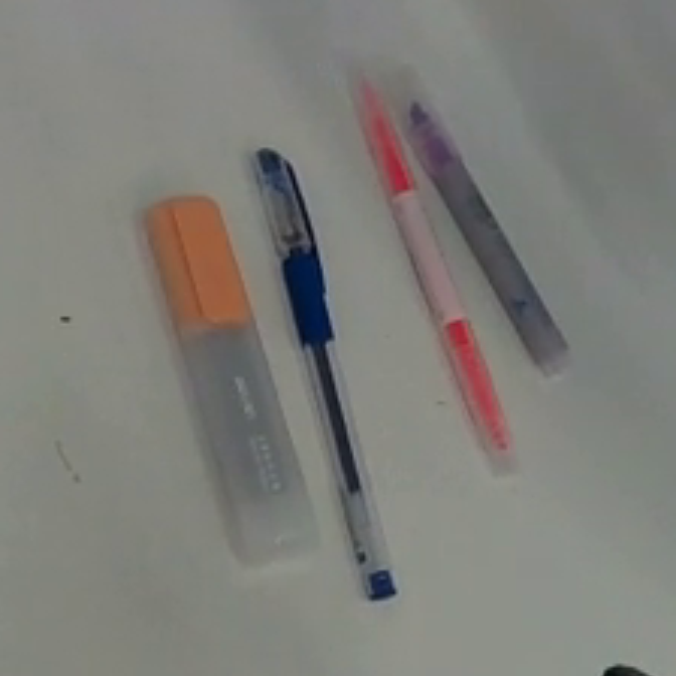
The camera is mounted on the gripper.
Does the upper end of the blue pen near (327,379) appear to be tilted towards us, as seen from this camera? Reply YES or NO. NO
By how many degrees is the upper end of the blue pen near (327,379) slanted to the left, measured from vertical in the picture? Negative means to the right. 14
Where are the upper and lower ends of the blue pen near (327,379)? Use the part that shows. (271,148) and (381,600)
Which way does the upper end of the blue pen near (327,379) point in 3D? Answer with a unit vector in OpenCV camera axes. x=-0.24, y=-0.93, z=0.29
